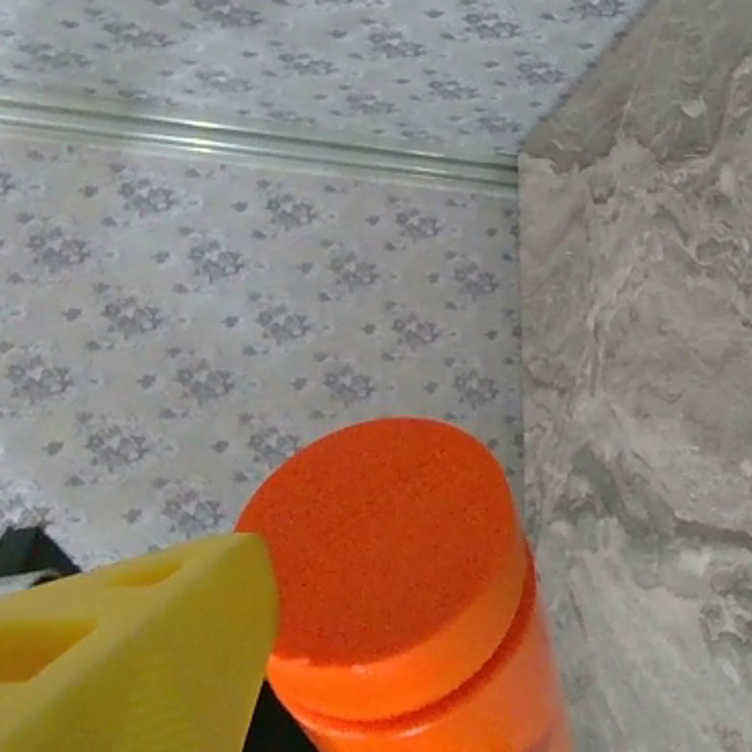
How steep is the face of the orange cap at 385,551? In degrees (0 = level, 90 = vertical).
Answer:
66 deg.
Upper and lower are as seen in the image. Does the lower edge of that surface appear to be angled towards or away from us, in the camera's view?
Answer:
Towards us.
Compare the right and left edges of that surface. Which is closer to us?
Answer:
The right edge.
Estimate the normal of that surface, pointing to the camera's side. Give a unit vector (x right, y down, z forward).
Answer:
[-0.26, -0.61, -0.75]
